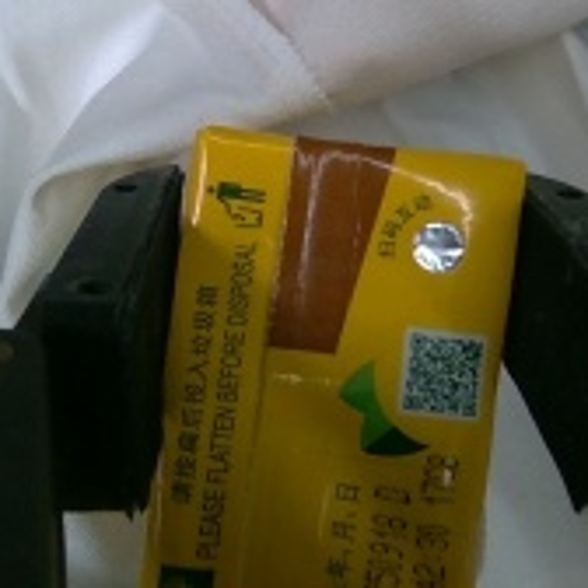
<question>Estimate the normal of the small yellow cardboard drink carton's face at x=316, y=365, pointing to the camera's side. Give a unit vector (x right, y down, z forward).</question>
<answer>(0.06, 0.19, -0.98)</answer>
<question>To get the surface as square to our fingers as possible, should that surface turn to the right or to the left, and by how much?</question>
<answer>turn it left by 1 deg</answer>
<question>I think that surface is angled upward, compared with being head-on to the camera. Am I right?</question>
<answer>no</answer>
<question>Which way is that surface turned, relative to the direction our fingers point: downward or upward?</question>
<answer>up</answer>
